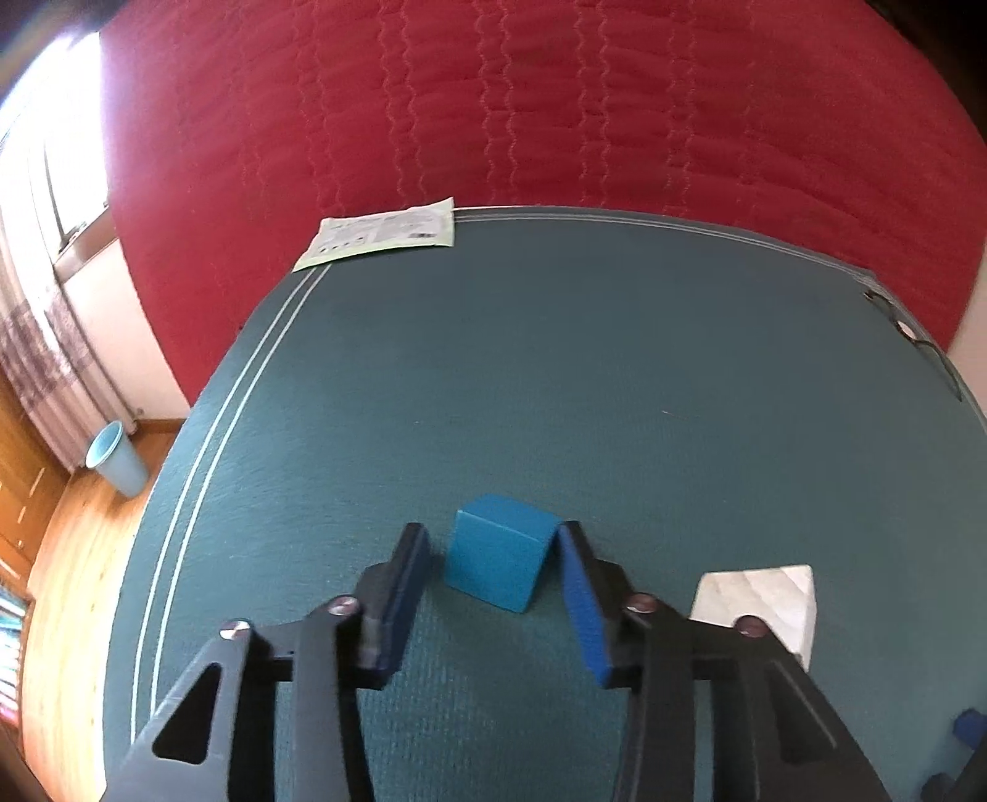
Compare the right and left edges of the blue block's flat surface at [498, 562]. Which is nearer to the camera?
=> the right edge
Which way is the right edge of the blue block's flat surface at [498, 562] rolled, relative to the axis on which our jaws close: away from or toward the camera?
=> toward the camera
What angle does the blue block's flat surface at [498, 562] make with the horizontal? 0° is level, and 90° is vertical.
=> 40 degrees
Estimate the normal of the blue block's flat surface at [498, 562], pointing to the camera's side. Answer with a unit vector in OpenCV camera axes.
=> [-0.33, -0.11, -0.94]
